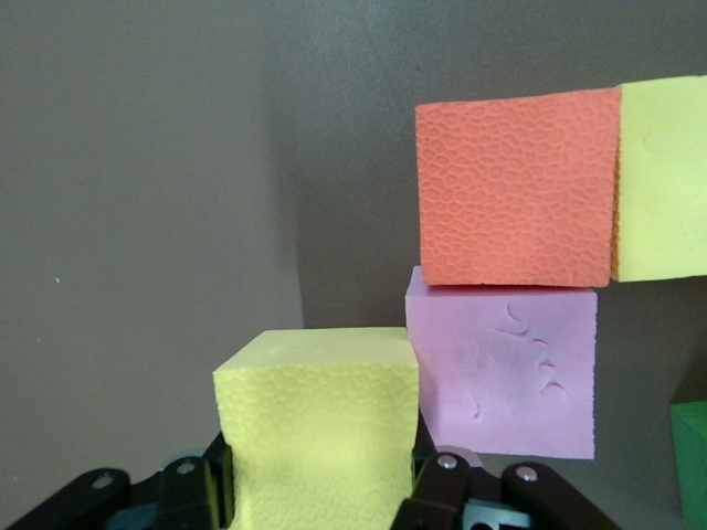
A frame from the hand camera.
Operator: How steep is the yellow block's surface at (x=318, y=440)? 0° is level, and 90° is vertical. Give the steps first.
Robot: Normal (right, down, forward): [-0.04, 0.09, -1.00]
Up: [-0.21, 0.19, -0.96]
Result: 11 deg
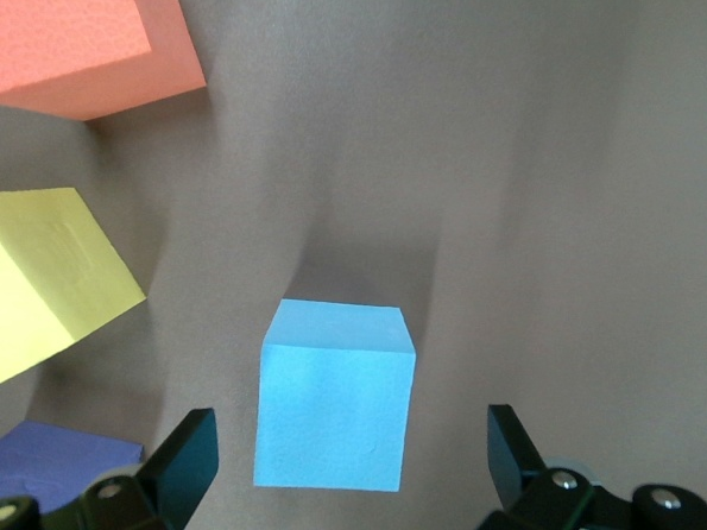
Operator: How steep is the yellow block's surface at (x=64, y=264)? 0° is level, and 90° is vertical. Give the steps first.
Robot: Normal (right, down, forward): [0.88, -0.46, -0.13]
Up: [0.01, 0.21, -0.98]
Result: 88 deg
